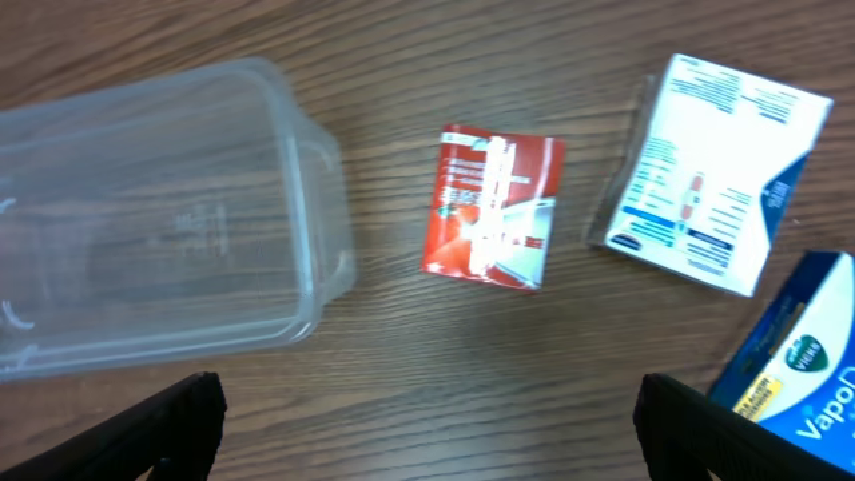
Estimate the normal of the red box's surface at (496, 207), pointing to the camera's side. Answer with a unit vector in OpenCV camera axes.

[-0.13, 0.03, -0.99]

